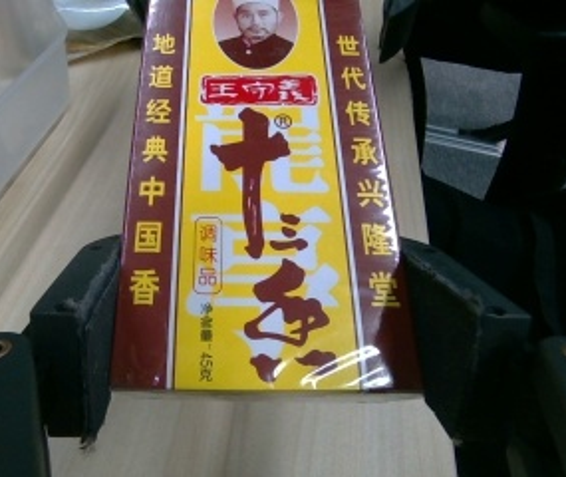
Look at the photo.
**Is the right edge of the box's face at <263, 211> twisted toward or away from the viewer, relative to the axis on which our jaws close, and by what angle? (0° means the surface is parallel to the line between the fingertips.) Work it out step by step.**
Normal (right, down, forward): (0.12, -0.36, -0.93)
Line between the fingertips: (0.99, 0.00, 0.15)
Result: 1 degree toward the viewer

